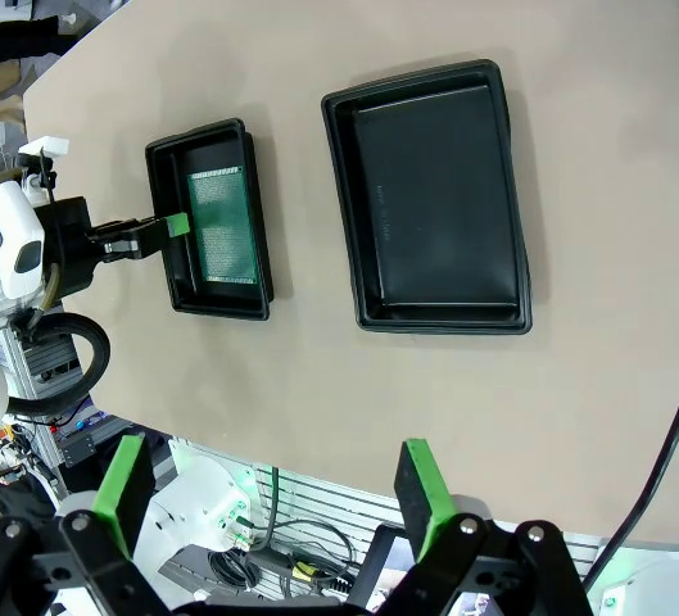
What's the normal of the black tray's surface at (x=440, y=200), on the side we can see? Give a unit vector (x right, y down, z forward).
[-0.48, 0.29, -0.83]
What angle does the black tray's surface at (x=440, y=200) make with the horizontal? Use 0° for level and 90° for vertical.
1 degree.
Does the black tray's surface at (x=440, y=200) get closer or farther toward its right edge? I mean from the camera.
Closer.
